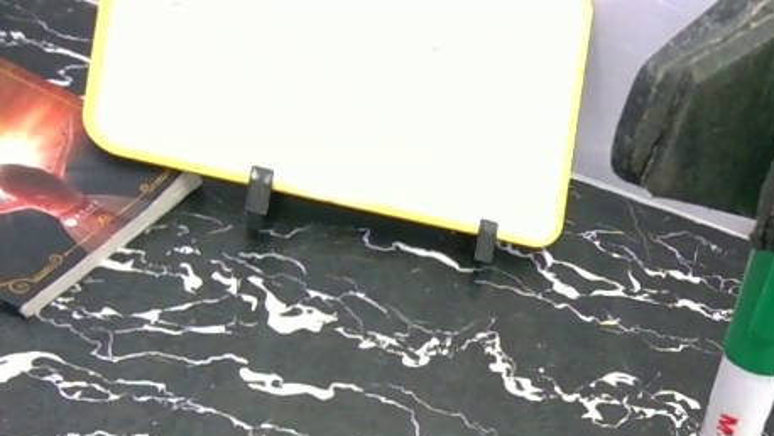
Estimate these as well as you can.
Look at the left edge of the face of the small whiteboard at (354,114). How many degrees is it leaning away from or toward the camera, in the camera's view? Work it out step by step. Normal (right, down, forward): x=0.02, y=-0.23, z=-0.97
Result: 0°
